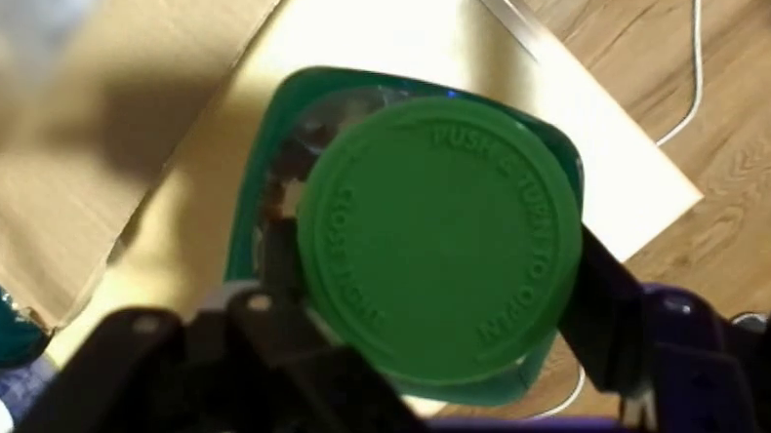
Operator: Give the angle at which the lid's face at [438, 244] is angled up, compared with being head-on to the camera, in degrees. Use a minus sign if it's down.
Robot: 1
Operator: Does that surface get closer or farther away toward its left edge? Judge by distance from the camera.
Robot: closer
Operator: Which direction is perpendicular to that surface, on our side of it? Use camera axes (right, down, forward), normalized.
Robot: [0.12, -0.06, -0.99]
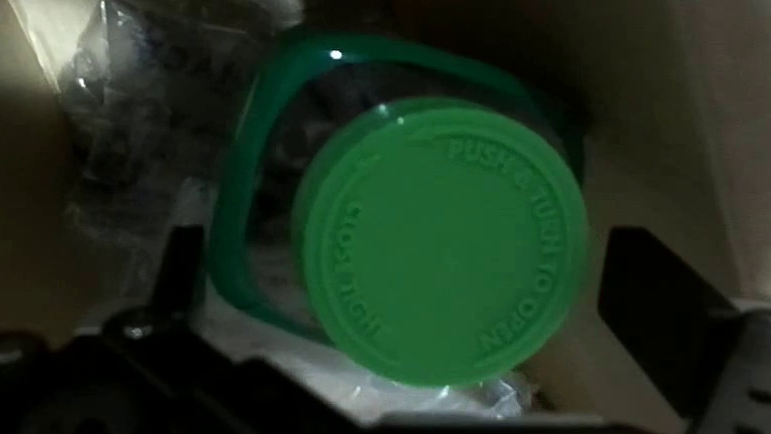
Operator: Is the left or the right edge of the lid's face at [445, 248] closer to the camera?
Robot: left
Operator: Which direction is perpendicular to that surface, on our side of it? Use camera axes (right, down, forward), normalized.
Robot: [0.22, 0.31, -0.92]
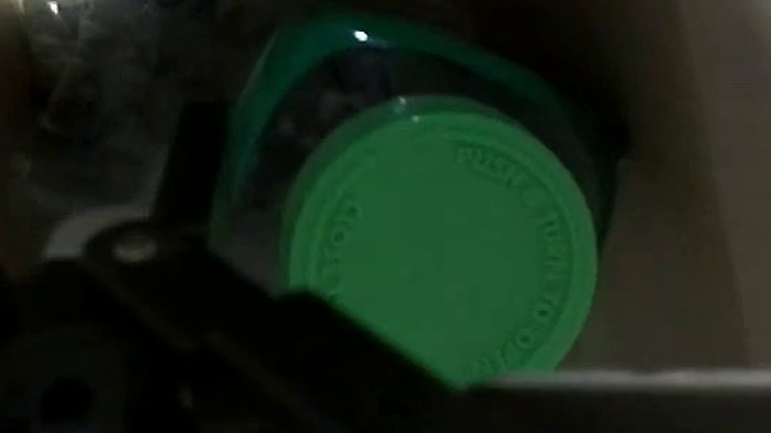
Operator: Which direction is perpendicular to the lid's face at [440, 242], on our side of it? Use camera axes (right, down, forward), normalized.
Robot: [0.13, 0.31, -0.94]
